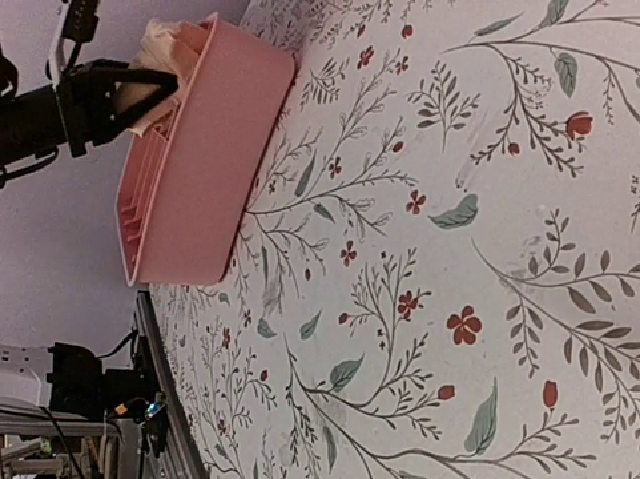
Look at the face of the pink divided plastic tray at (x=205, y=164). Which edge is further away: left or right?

Right.

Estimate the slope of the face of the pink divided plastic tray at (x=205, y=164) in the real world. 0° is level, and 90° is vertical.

85°.

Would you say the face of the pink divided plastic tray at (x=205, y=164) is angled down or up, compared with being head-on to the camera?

Down.

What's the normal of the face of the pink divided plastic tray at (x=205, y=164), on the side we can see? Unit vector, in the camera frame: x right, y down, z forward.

x=0.52, y=0.35, z=-0.78

